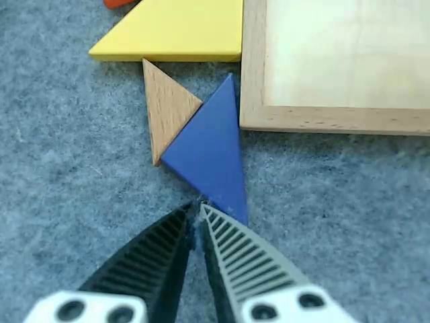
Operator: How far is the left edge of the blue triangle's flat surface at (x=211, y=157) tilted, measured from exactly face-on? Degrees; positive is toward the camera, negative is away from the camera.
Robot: -4
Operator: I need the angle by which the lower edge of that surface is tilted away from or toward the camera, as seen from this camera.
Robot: toward by 6 degrees
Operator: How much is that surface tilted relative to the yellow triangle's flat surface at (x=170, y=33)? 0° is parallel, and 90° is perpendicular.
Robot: 2 degrees
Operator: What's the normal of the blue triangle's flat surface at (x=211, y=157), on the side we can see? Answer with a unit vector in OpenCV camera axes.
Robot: (-0.06, -0.09, -0.99)
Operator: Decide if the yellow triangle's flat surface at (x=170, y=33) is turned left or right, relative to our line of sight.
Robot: left
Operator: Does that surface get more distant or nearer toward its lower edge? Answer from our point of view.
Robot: nearer
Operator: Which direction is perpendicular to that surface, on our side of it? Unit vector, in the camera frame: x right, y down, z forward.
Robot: (-0.09, -0.08, -0.99)
